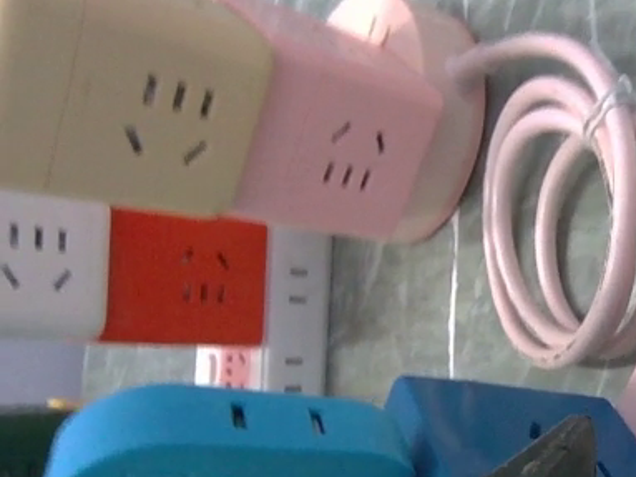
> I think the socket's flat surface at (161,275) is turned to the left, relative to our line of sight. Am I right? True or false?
false
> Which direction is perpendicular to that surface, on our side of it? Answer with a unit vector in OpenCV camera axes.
[0.54, -0.01, -0.84]
